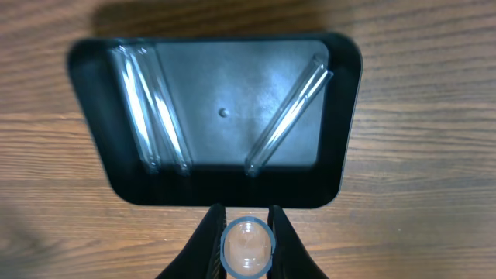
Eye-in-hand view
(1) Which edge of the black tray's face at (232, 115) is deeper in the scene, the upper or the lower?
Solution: the lower edge
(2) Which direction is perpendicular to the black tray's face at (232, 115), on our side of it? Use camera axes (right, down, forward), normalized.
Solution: [-0.04, 0.46, -0.89]
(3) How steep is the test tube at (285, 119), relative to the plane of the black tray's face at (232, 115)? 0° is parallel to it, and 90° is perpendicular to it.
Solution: 0 deg
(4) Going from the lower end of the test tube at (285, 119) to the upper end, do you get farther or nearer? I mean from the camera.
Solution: nearer
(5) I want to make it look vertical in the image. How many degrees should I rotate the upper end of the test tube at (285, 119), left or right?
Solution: turn it 36 deg left
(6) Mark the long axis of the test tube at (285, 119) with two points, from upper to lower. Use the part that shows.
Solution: (328, 60) and (245, 173)
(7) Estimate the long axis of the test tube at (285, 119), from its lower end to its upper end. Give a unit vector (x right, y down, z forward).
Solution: [0.51, -0.75, -0.42]
